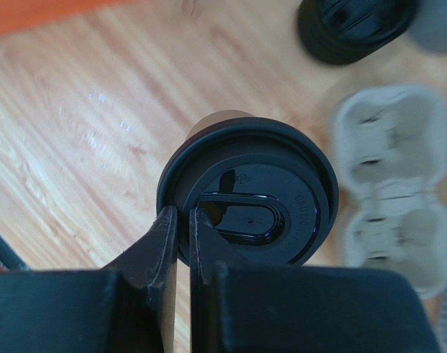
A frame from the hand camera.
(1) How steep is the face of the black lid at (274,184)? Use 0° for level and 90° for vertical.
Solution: 14 degrees.
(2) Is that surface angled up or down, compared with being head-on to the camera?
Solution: Down.
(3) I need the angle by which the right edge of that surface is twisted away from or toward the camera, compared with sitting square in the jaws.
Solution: Toward the camera by 5 degrees.
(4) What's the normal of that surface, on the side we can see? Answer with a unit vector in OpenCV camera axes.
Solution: x=0.02, y=0.32, z=-0.95
